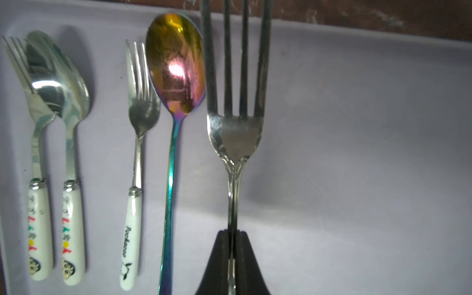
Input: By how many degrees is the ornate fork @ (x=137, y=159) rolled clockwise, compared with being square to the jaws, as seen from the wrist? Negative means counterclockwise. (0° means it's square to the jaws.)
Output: 7
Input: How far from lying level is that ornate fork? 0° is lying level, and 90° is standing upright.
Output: 4 degrees
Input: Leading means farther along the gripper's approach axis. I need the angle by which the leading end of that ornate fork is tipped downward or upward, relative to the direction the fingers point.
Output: 70 degrees upward
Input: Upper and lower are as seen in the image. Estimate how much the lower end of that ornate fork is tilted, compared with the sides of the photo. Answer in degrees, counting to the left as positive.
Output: 4
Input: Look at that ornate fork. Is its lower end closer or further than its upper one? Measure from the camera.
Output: Further
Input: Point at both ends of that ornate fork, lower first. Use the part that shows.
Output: (x=130, y=289) and (x=145, y=44)
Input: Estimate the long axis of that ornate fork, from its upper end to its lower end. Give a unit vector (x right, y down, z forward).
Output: x=-0.13, y=0.98, z=0.12
